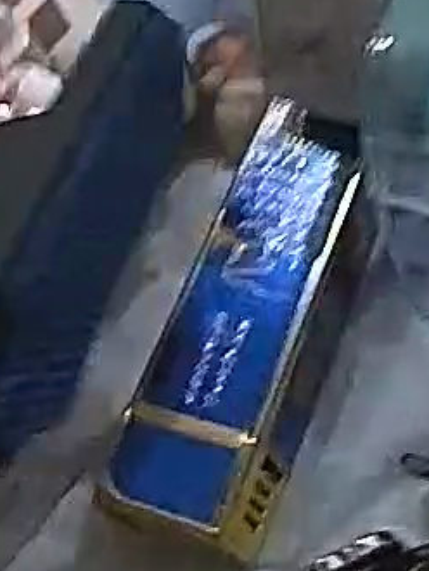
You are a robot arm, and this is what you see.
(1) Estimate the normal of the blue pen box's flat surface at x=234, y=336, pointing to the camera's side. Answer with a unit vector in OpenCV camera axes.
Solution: [-0.31, -0.46, -0.83]
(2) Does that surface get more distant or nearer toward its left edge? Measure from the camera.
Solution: More distant
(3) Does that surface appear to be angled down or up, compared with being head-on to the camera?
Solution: Up
